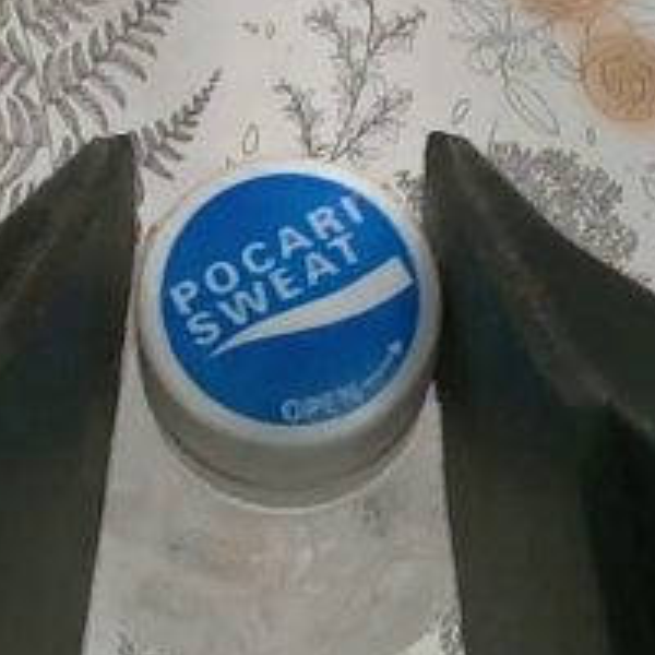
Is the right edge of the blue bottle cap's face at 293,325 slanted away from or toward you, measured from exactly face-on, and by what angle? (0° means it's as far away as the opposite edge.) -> 0 degrees
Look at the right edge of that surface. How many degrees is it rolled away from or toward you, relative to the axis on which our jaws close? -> 0 degrees
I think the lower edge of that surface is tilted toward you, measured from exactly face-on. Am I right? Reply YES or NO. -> YES
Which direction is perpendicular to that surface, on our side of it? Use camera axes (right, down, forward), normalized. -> [0.02, -0.33, -0.94]
